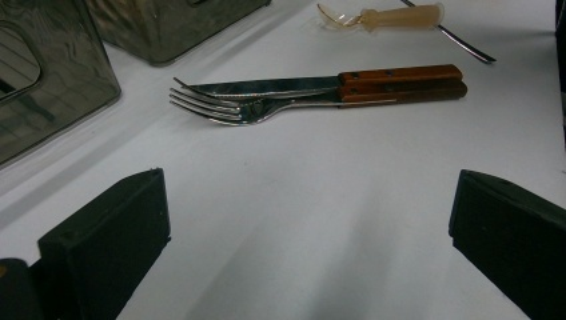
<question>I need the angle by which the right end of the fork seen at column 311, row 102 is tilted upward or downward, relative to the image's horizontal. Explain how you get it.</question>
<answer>Ends: right column 466, row 86; left column 172, row 117
Result: Up by 6 degrees</answer>
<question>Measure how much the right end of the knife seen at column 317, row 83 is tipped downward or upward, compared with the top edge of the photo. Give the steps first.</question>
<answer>Ends: right column 462, row 69; left column 187, row 97
Result: Up by 6 degrees</answer>
